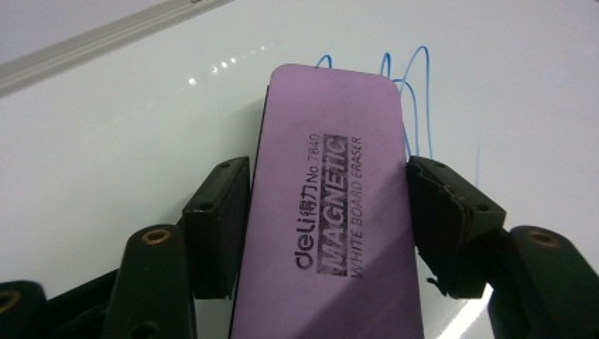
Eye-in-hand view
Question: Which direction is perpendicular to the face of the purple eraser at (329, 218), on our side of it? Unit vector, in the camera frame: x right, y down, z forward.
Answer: [0.07, -0.43, -0.90]

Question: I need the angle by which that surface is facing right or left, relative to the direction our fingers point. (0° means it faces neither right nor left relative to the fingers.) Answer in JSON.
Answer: {"direction": "right", "degrees": 5}

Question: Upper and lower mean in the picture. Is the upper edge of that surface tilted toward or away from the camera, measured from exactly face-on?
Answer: away

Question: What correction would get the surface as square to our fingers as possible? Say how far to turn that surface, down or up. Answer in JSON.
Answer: {"turn": "down", "degrees": 43}

